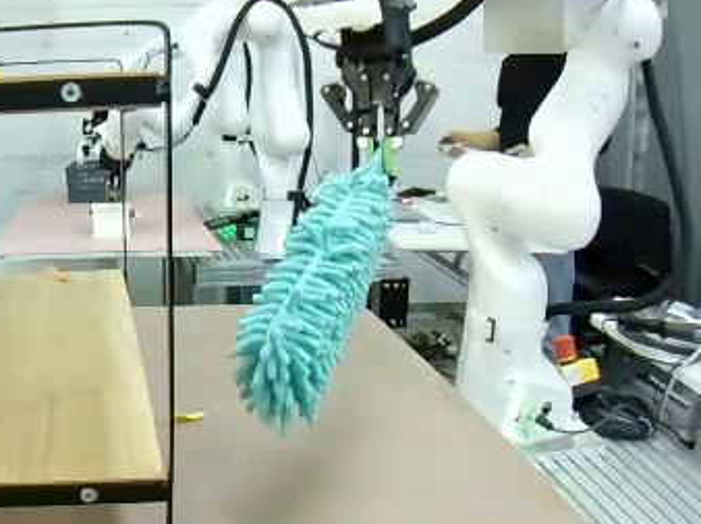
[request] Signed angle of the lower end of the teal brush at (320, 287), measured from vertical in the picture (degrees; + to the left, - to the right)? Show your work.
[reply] Ends: lower (253, 418); upper (383, 153)
Result: 26
